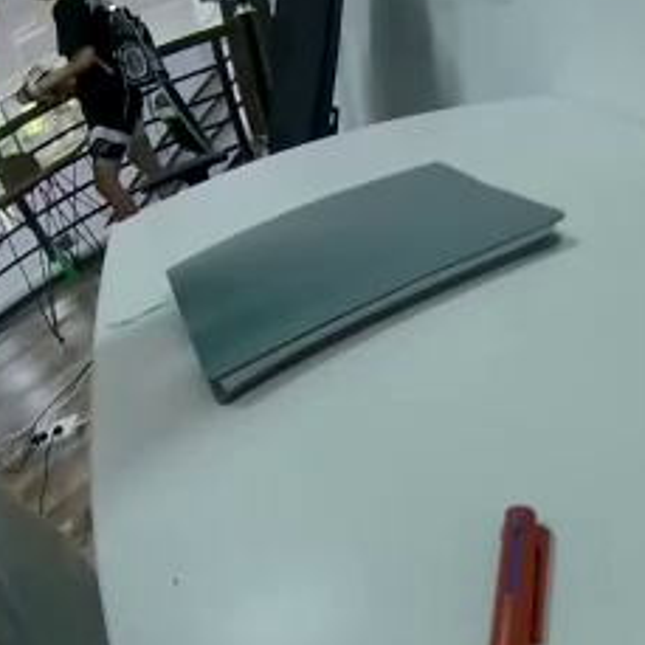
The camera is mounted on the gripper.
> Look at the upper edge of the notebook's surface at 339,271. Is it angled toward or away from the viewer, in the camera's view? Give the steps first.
Normal (right, down, forward): (-0.28, -0.78, -0.56)
Result: Away.
